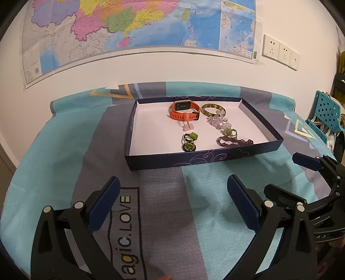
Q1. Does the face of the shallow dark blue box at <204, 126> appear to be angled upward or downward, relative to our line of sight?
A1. upward

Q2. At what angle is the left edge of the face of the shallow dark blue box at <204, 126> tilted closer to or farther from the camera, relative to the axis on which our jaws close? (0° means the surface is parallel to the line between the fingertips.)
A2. closer to the camera by 1 deg

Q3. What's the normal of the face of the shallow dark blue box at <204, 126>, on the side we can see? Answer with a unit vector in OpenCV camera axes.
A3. x=0.03, y=-0.74, z=-0.68

